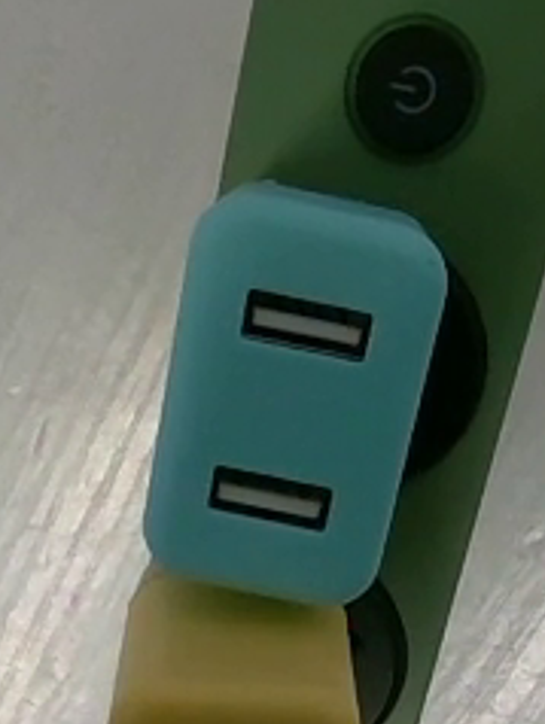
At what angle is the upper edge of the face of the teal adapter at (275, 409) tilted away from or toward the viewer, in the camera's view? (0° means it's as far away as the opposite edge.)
8 degrees toward
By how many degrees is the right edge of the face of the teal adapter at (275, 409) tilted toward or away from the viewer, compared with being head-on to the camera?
0 degrees
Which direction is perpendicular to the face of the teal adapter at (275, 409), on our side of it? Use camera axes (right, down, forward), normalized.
[0.00, 0.11, -0.99]
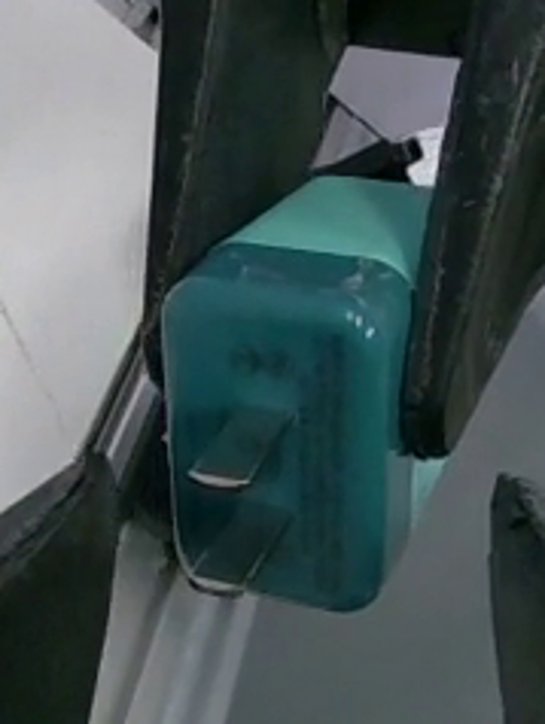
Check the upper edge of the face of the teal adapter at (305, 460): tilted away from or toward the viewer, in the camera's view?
toward
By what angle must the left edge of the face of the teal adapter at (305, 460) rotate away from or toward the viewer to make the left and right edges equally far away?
turn it 17 degrees toward the viewer
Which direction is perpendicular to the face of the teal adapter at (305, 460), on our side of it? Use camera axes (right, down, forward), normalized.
[-0.29, 0.33, -0.90]
